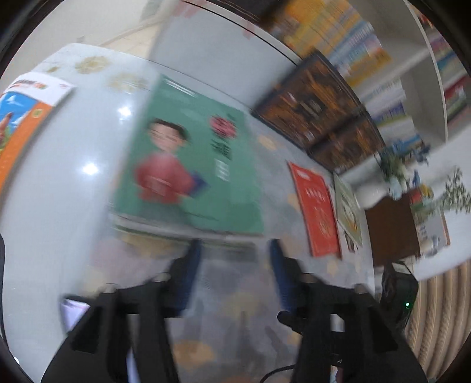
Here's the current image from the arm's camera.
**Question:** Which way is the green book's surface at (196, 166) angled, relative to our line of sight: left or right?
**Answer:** Right.

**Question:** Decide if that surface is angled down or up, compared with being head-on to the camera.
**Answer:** Up.

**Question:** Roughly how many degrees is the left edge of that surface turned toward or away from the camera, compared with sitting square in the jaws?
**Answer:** Toward by 35 degrees.

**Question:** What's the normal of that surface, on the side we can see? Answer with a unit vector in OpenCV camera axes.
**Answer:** x=0.59, y=-0.41, z=-0.69

